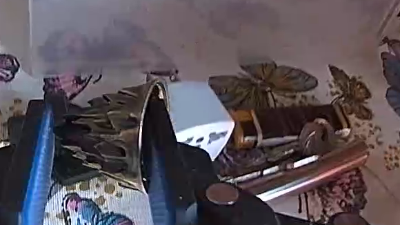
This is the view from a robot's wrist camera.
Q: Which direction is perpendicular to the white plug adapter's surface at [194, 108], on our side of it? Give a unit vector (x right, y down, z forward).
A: x=0.23, y=-0.69, z=-0.68
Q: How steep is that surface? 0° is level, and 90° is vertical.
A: 6°
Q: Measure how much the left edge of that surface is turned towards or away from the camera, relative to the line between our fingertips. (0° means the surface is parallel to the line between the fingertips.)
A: 4° towards
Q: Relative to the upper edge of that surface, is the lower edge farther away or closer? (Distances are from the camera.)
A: Closer
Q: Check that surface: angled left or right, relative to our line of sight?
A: Right
